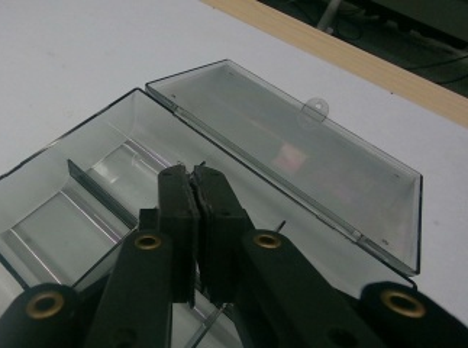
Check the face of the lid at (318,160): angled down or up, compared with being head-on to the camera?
up
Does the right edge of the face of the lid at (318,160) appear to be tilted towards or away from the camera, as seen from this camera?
away
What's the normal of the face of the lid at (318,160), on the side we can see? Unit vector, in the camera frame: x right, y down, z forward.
[0.30, -0.57, -0.77]
